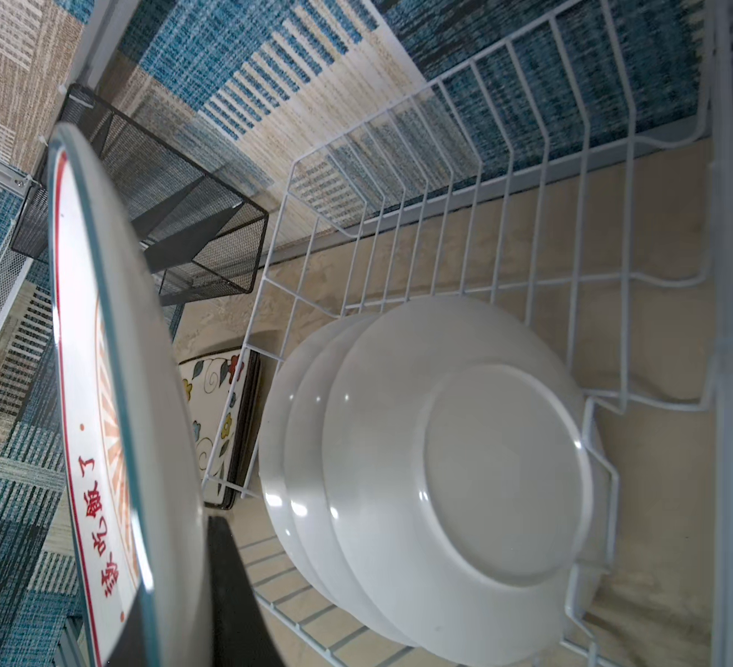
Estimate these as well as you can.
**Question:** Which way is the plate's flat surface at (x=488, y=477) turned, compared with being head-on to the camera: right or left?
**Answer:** right

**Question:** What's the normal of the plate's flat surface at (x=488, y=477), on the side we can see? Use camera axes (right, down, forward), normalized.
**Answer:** (0.53, -0.22, -0.82)

